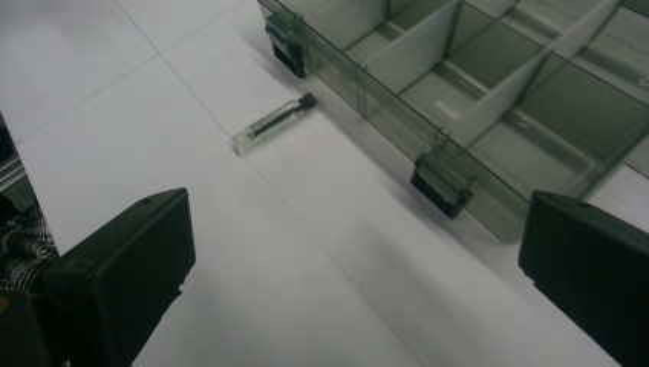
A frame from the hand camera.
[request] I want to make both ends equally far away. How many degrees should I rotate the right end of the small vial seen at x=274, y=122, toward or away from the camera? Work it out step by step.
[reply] Ends: right x=313, y=97; left x=234, y=146
Axis, left to right (right, down, forward): (0.84, -0.54, 0.07)
Result: turn it toward the camera by 2°
